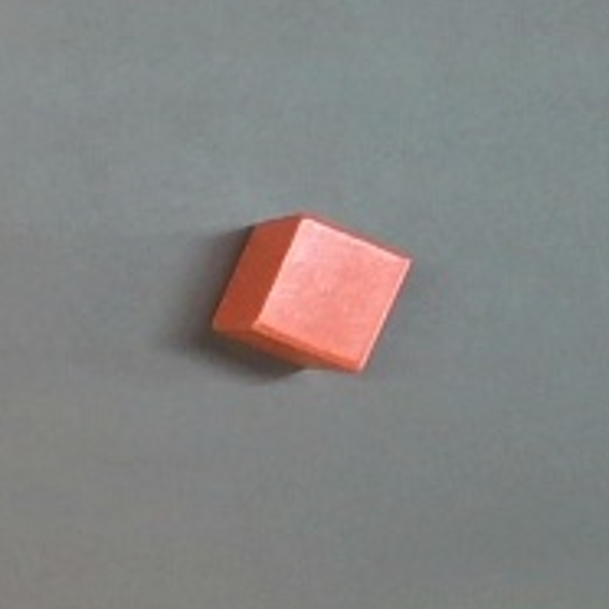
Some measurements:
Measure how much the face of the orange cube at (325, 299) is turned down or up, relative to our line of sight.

0 deg.

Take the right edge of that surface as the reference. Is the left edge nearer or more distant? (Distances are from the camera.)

Nearer.

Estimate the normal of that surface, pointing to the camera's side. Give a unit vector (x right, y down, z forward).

[0.39, 0.00, -0.92]

